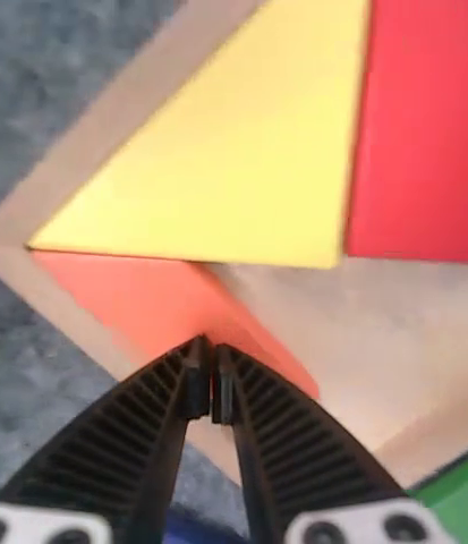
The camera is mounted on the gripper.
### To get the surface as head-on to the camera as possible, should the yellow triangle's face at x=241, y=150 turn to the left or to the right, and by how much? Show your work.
Normal (right, down, forward): x=-0.03, y=0.33, z=-0.94
Result: Turn it 1° right.

